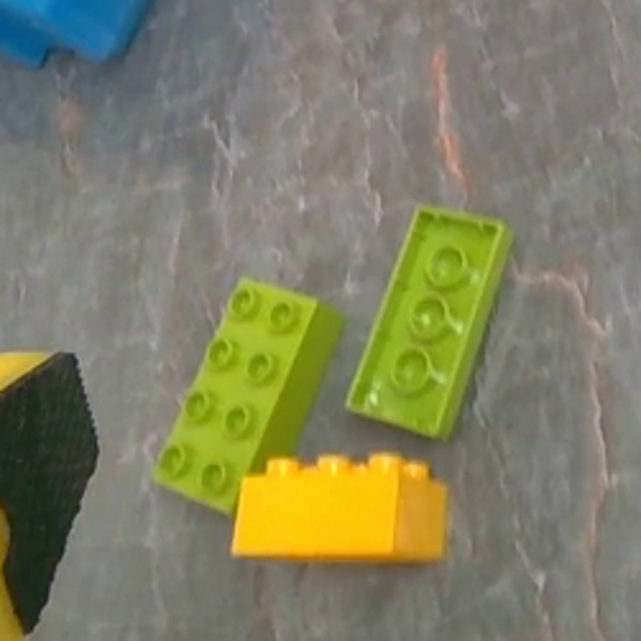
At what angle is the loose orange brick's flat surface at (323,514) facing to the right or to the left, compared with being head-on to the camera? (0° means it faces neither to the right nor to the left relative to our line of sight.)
left by 30 degrees
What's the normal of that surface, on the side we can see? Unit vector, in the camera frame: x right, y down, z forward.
(-0.51, -0.21, -0.83)
